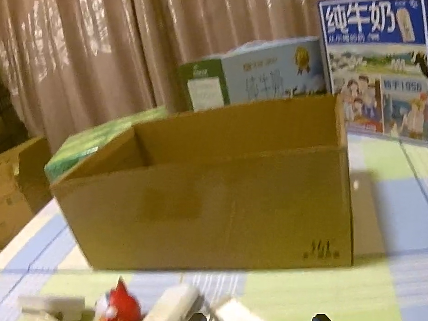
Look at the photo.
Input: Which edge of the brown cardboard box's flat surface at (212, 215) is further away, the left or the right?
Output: Left.
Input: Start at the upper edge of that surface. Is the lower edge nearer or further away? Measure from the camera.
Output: Further away.
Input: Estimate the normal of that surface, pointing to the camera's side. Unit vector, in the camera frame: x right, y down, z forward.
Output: (-0.29, 0.42, -0.86)
